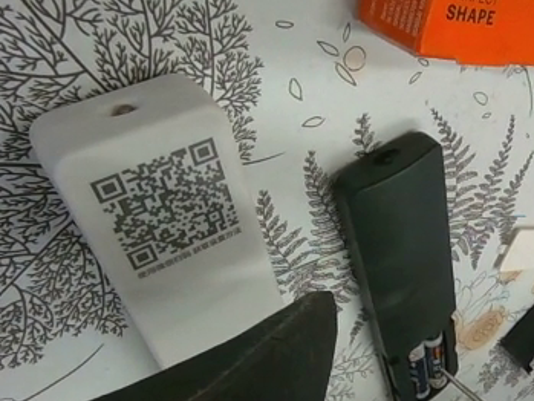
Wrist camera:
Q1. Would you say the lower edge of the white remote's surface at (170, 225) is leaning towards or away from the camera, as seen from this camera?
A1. away

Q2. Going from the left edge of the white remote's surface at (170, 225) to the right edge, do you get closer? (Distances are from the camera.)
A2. no

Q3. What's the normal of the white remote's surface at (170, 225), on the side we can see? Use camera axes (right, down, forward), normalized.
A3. x=0.45, y=0.50, z=-0.74

